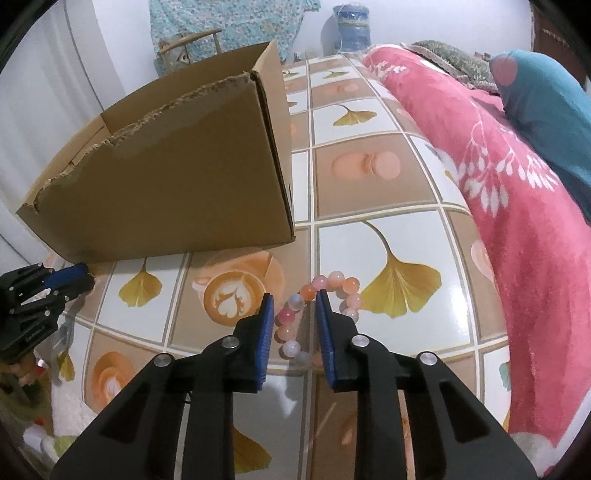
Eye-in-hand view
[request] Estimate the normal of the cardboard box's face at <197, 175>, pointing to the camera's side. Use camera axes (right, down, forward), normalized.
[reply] x=0.05, y=0.83, z=-0.56
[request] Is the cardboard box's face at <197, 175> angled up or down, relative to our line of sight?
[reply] Down
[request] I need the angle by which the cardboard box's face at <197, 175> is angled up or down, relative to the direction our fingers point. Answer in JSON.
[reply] {"direction": "down", "degrees": 43}
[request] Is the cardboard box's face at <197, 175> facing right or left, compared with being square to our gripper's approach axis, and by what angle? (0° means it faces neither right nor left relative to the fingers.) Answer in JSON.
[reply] {"direction": "right", "degrees": 4}
